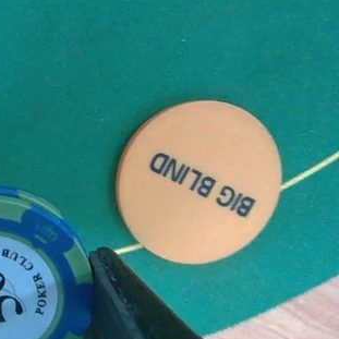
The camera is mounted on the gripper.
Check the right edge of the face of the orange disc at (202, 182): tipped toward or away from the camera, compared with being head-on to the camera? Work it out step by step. Normal (right, down, forward): (0.42, 0.23, -0.88)
Result: away from the camera
